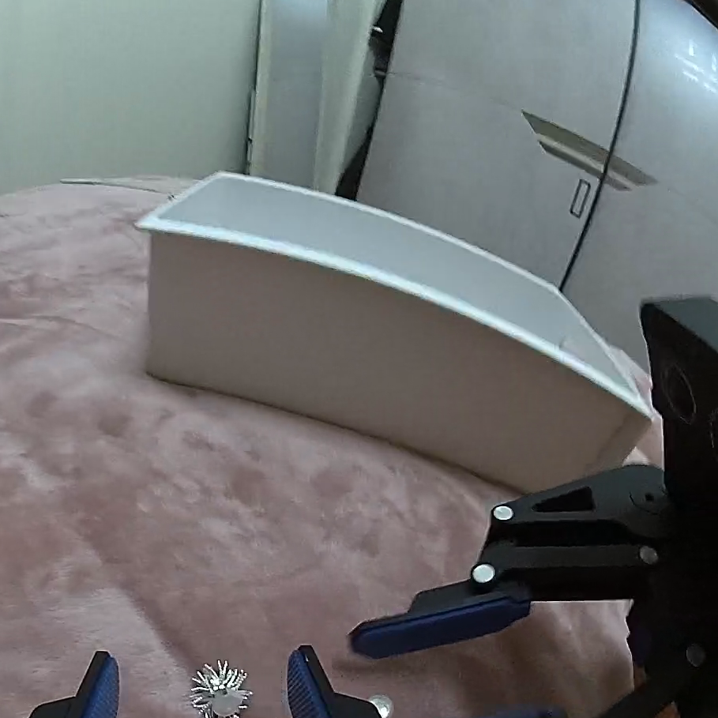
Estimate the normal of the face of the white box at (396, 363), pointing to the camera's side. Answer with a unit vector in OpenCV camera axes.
(-0.05, 0.58, -0.81)
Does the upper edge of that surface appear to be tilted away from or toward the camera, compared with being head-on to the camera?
toward the camera
